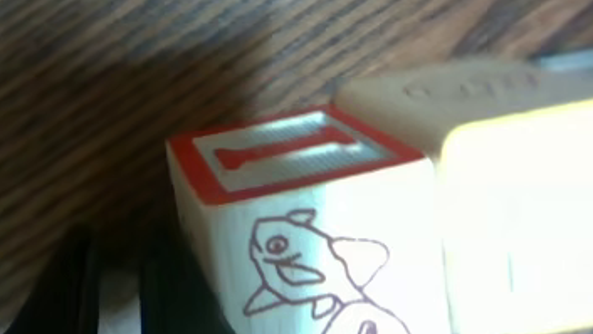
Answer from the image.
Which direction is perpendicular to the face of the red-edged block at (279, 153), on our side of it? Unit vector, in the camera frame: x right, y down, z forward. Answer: (-0.09, -0.90, -0.42)
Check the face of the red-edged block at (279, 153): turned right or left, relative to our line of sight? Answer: left
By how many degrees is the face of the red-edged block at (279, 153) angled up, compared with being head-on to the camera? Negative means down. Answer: 66
